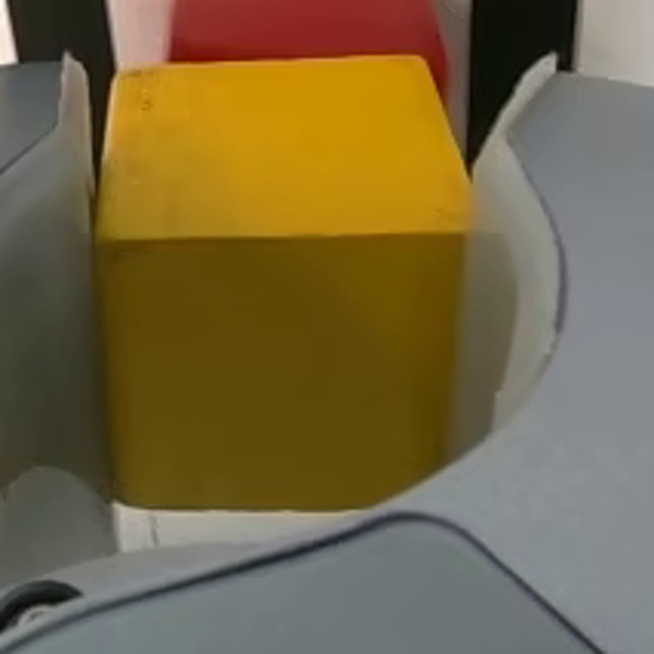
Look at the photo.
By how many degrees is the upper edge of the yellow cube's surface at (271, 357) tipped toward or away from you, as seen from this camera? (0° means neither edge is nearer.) 33° toward
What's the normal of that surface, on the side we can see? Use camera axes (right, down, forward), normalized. [0.03, 0.52, -0.85]
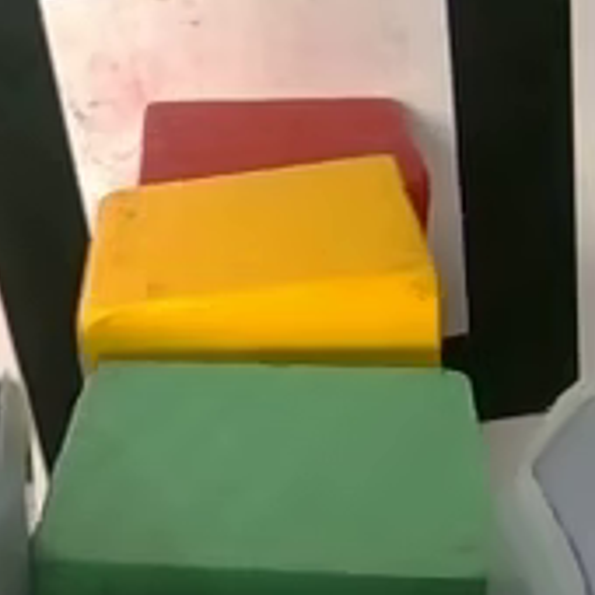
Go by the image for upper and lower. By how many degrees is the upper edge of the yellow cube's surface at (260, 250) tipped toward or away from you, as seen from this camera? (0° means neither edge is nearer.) 64° away
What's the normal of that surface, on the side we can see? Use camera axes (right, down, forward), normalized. [-0.05, -0.88, -0.47]
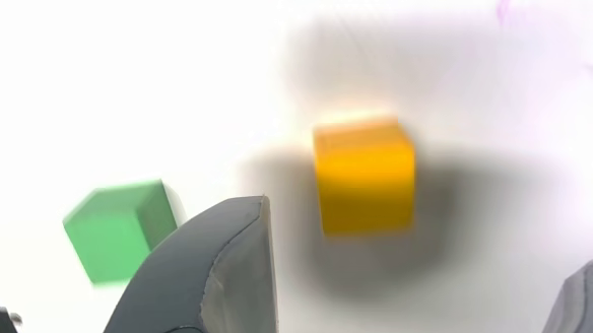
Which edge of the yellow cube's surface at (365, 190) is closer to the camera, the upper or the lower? upper
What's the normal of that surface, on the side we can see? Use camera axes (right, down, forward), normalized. [-0.05, 0.36, -0.93]
